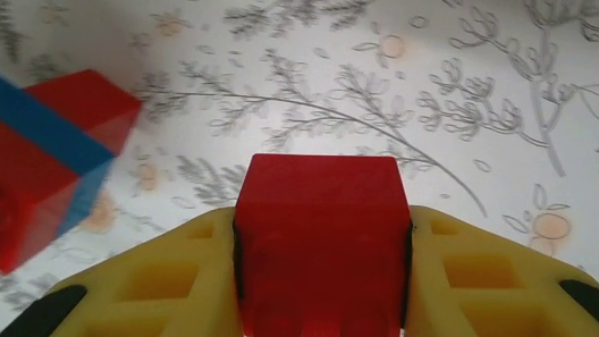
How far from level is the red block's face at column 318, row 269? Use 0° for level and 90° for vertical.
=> 13 degrees
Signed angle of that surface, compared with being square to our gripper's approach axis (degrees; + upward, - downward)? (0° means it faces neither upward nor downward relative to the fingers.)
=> 17
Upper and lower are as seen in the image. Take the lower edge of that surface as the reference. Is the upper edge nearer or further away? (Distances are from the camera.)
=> Nearer
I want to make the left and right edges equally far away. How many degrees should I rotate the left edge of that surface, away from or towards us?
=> Turn it 1 degree towards us
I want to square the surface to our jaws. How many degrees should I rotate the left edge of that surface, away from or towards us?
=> Turn it 2 degrees towards us
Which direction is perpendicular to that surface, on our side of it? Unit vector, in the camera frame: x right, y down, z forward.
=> (-0.06, 0.36, -0.93)
